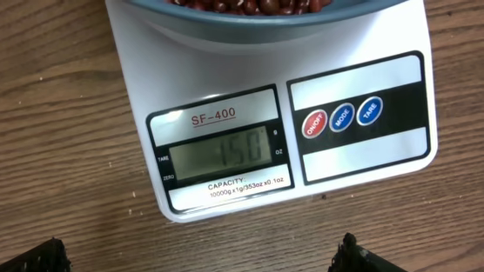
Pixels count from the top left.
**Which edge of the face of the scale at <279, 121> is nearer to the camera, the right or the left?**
left

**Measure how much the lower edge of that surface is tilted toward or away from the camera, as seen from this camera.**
3° away

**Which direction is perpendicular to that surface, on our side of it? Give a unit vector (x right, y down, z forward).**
(0.12, 0.10, -0.99)

